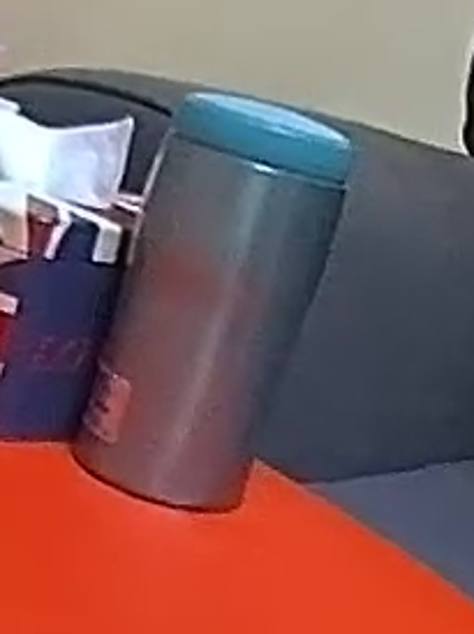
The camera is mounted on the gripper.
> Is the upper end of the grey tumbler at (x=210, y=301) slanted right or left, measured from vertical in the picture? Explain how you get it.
Ends: upper (x=272, y=104); lower (x=148, y=502)
Result: right
